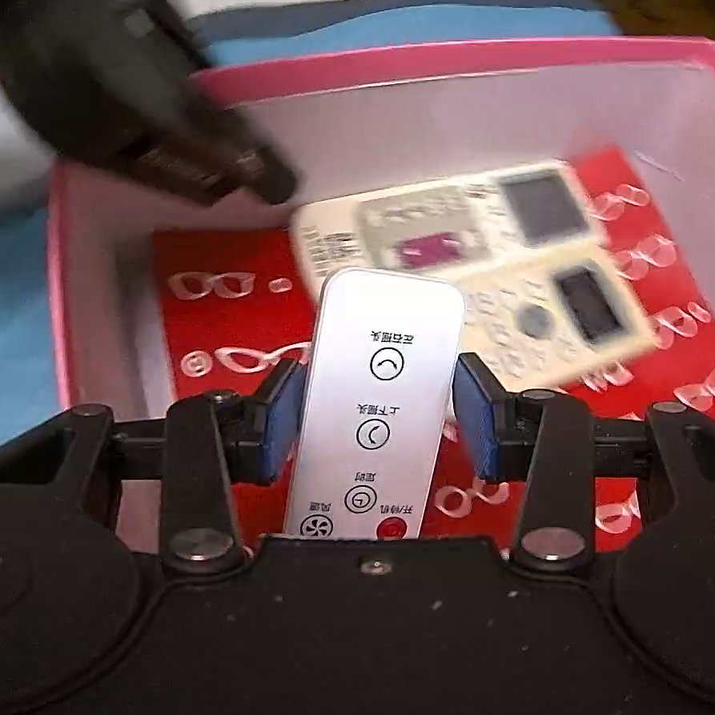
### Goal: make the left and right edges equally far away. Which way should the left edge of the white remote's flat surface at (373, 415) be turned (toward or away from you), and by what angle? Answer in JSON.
{"turn": "away", "degrees": 5}

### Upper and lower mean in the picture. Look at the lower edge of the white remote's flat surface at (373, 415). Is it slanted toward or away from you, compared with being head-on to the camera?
away

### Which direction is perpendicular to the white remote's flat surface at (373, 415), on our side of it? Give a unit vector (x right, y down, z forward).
(0.06, 0.11, -0.99)

